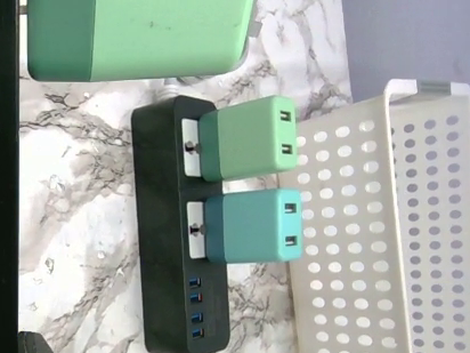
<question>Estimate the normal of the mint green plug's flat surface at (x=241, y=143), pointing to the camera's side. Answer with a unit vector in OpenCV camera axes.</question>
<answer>[-0.48, -0.02, -0.88]</answer>
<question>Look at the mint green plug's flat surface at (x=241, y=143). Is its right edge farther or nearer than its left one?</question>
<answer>nearer</answer>
